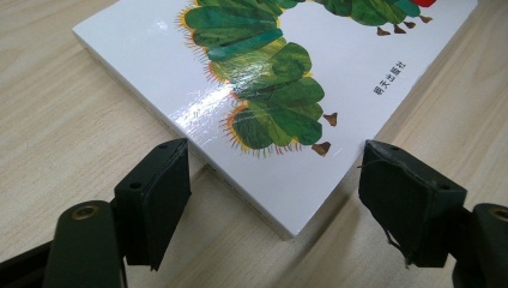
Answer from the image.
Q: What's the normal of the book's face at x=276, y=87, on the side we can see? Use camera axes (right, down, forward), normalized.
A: x=0.08, y=-0.38, z=-0.92
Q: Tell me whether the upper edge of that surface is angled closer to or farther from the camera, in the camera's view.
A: farther from the camera
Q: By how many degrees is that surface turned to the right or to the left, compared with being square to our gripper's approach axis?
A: to the right by 6 degrees
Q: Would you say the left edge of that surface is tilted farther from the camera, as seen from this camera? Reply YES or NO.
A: NO
